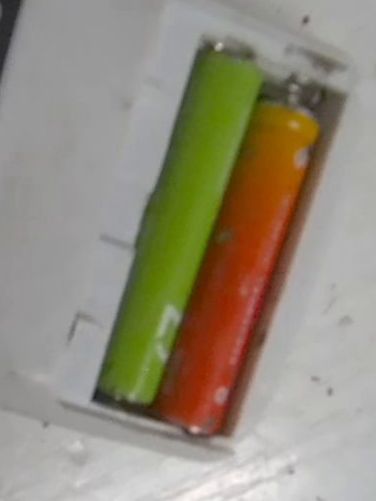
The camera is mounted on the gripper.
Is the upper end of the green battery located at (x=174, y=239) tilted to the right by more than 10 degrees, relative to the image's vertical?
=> Yes
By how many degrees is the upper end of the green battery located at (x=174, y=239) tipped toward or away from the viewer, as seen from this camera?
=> 8 degrees away from the viewer
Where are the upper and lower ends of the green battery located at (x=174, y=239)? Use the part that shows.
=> (x=236, y=49) and (x=120, y=403)
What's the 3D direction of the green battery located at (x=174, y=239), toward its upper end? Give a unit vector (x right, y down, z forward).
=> x=0.30, y=-0.95, z=0.12
